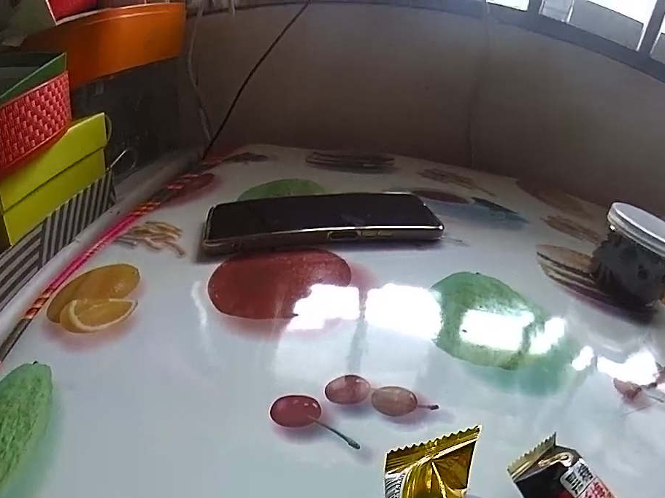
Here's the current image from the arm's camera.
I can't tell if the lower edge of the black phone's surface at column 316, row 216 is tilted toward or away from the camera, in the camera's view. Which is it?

Toward

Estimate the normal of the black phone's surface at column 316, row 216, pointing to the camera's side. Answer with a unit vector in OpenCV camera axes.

(0.04, -0.88, -0.48)

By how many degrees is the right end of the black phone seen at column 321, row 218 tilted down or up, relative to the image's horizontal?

4° up

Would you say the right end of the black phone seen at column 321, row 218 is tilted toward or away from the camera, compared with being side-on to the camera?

Away

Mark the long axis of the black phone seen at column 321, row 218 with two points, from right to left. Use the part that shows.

column 443, row 217 and column 201, row 233

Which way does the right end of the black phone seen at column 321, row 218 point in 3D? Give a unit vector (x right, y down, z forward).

(0.99, -0.05, 0.16)

